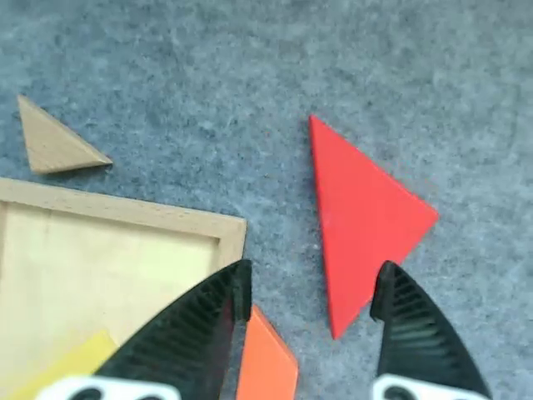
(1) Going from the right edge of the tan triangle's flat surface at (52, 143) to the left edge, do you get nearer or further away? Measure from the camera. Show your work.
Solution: Normal (right, down, forward): (-0.08, 0.03, -1.00)
Result: Further away.
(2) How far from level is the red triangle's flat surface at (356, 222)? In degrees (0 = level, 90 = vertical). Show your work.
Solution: Normal (right, down, forward): (-0.08, 0.01, -1.00)
Up: (-0.08, 0.03, -1.00)
Result: 1°.
